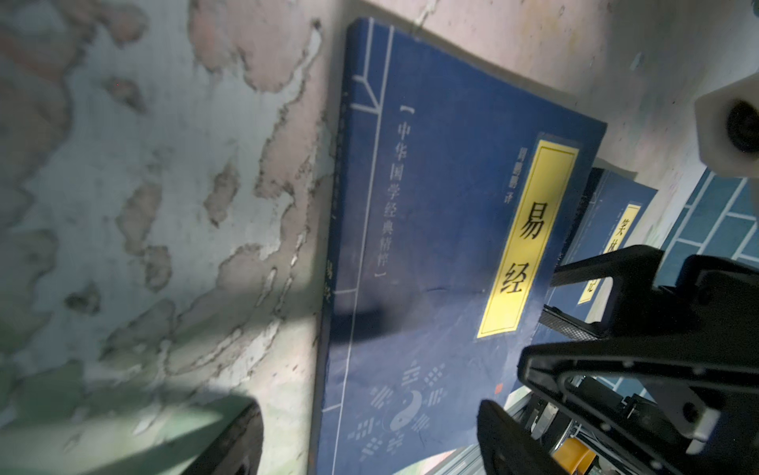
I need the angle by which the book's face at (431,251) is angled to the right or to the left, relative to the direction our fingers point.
26 degrees right
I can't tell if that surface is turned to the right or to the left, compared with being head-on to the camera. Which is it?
Right
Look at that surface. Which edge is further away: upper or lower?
Lower
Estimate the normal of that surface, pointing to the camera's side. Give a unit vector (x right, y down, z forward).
(0.48, 0.29, -0.82)
